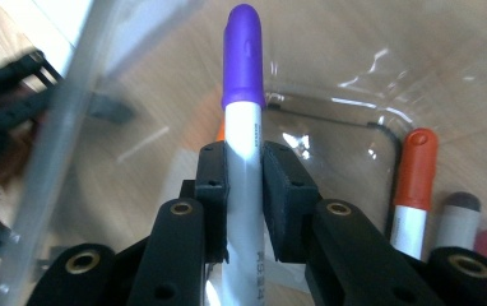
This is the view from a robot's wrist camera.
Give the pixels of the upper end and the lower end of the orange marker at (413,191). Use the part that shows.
(423,128) and (404,255)
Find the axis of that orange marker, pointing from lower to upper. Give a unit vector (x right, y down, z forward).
[0.22, -0.96, 0.14]
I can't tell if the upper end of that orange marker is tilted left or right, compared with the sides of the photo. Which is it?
Right.
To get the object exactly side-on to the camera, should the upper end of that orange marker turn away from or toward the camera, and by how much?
Turn it 7 degrees toward the camera.
